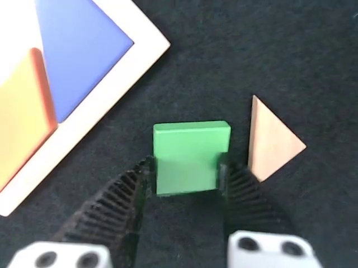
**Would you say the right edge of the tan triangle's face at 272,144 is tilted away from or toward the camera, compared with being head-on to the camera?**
Away

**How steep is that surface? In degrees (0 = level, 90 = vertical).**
1 degree

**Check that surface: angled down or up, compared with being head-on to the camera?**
Down

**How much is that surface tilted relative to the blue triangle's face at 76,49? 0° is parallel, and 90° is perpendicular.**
4 degrees

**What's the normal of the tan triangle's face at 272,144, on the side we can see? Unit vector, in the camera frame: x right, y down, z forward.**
(0.08, 0.41, -0.91)

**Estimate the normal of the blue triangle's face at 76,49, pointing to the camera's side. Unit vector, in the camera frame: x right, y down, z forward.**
(0.01, 0.39, -0.92)

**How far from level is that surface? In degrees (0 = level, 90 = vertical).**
3 degrees

